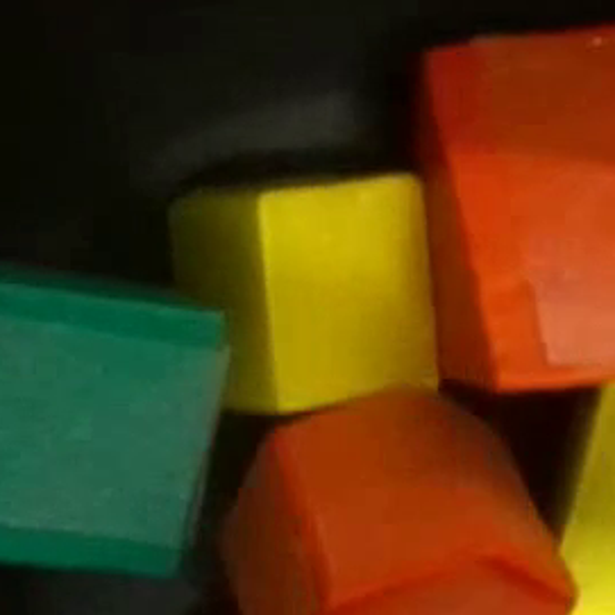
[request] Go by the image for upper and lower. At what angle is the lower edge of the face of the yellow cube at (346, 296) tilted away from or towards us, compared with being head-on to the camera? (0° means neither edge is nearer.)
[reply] away from us by 8 deg
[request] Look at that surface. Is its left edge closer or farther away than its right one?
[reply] closer
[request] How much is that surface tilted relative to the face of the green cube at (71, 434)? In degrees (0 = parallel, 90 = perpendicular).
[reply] 3 deg
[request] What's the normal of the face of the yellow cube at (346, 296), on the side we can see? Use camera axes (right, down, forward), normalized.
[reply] [0.33, 0.14, -0.93]
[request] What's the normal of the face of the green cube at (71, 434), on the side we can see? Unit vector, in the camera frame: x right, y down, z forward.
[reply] [0.33, 0.19, -0.92]
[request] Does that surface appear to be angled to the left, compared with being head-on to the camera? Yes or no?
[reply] no
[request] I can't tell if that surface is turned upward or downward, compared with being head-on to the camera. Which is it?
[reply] downward
